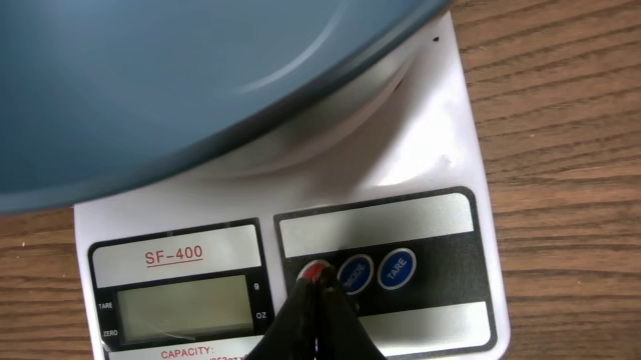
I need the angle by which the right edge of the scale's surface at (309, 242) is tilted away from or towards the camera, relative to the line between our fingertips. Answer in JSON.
{"direction": "towards", "degrees": 6}
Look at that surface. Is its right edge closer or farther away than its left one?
closer
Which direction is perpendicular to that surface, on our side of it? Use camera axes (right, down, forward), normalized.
[-0.11, -0.02, -0.99]
